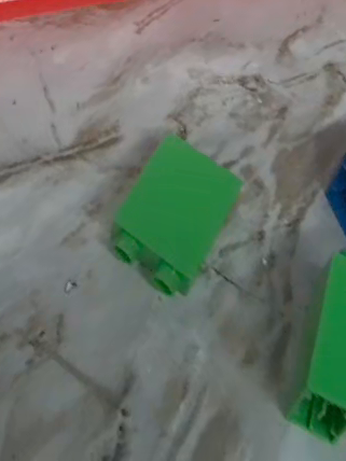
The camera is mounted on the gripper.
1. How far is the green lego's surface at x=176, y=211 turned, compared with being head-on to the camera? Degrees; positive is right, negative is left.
8
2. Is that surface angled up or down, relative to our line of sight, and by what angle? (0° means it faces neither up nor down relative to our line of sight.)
Up by 23 degrees.
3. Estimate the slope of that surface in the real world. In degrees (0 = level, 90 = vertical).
2 degrees.
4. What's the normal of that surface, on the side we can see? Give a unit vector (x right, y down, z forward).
(0.13, -0.36, -0.92)
